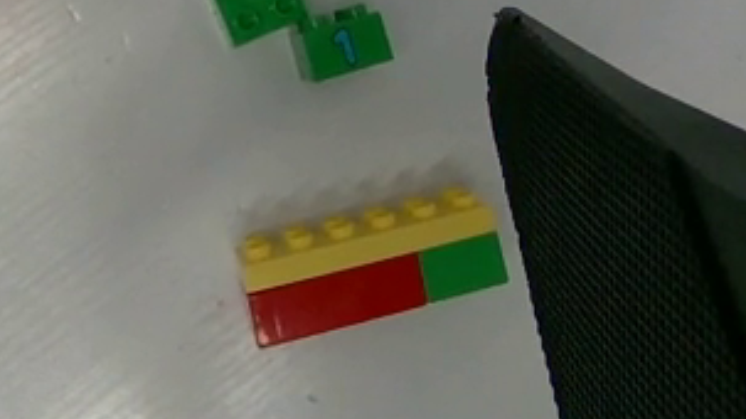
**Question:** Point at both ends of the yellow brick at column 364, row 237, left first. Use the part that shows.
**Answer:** column 238, row 267 and column 491, row 206

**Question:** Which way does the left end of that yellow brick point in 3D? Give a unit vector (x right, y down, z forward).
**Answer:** x=-0.96, y=0.24, z=-0.17

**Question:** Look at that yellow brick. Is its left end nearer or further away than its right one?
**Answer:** nearer

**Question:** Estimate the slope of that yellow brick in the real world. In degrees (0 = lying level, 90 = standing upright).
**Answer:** 1°

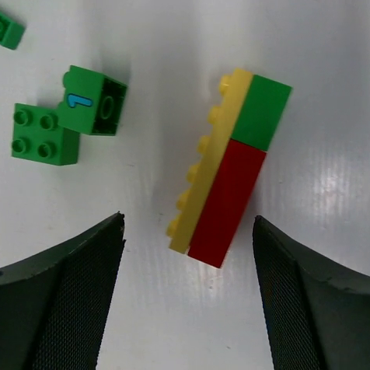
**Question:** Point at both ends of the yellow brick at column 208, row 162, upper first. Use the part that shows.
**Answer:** column 243, row 70 and column 175, row 250

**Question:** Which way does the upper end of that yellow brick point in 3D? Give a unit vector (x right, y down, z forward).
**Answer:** x=0.34, y=-0.92, z=-0.19

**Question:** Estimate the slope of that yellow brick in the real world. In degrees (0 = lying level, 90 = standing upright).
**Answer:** 0°

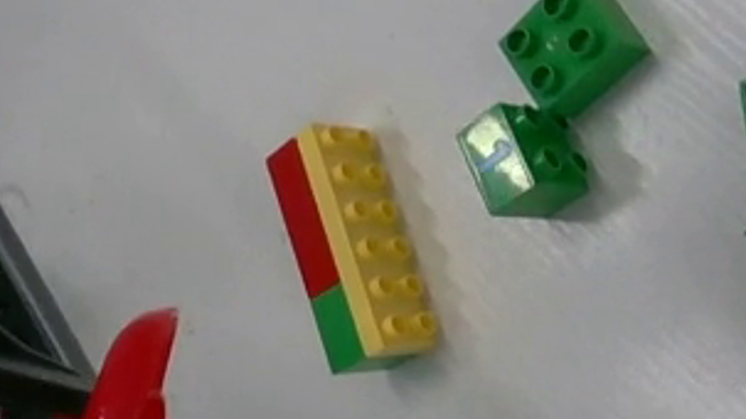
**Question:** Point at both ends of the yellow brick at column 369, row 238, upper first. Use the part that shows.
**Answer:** column 330, row 118 and column 407, row 356

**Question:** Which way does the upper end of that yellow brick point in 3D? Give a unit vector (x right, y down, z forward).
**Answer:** x=-0.30, y=-0.89, z=0.33

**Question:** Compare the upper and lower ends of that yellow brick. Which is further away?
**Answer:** upper

